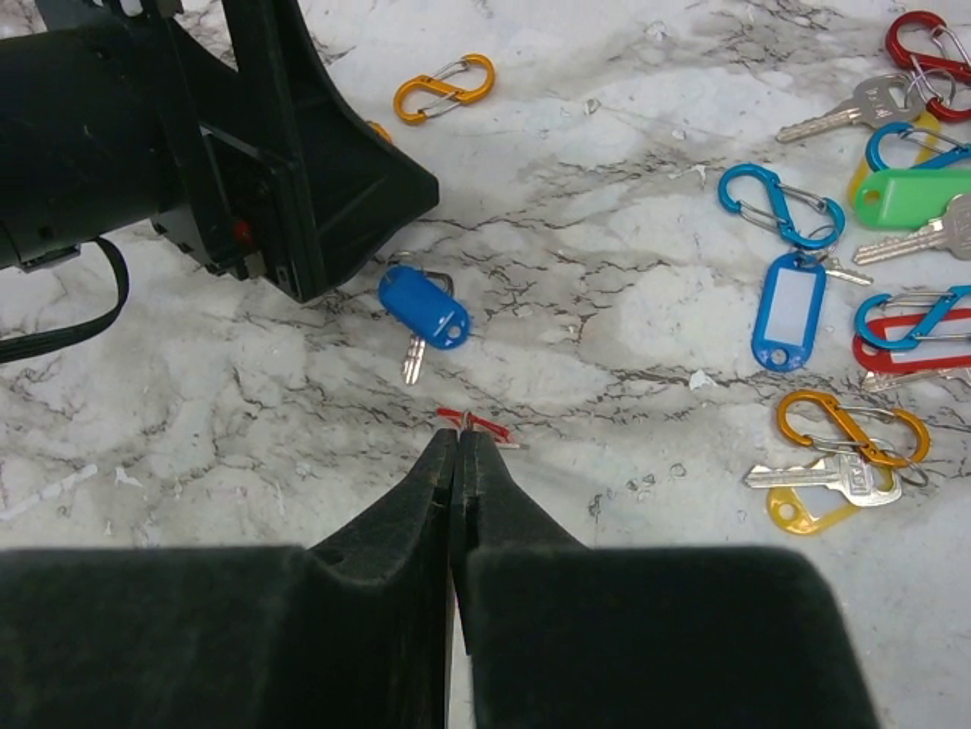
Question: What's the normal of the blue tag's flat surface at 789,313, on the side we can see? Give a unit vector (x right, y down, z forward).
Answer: [-0.26, -0.15, -0.95]

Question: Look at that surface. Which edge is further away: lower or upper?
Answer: Upper

